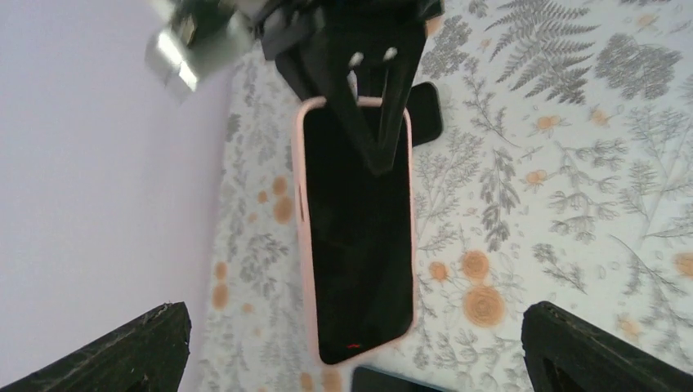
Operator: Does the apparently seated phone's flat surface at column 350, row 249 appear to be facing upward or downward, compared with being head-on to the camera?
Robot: Down.
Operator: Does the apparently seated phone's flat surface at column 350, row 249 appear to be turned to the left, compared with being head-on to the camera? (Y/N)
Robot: N
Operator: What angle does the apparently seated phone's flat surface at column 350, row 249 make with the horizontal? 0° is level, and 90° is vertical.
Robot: 65°.
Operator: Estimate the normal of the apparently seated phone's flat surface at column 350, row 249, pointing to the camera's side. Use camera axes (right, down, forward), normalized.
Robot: x=0.47, y=0.12, z=-0.88
